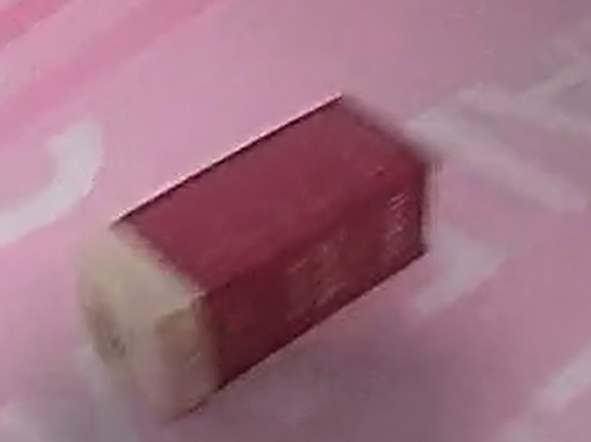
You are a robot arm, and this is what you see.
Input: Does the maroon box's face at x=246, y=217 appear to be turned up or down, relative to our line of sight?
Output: Up.
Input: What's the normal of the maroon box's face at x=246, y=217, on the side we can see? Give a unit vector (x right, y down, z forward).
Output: (-0.04, -0.71, -0.71)
